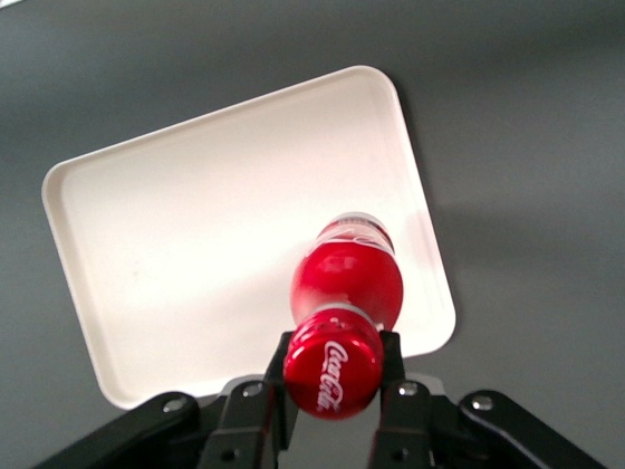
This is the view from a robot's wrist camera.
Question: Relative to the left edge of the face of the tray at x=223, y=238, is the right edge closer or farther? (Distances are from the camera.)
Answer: Closer

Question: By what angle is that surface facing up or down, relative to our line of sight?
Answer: Down by 9°

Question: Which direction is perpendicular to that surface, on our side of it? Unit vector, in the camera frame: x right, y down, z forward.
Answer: (-0.25, 0.14, -0.96)

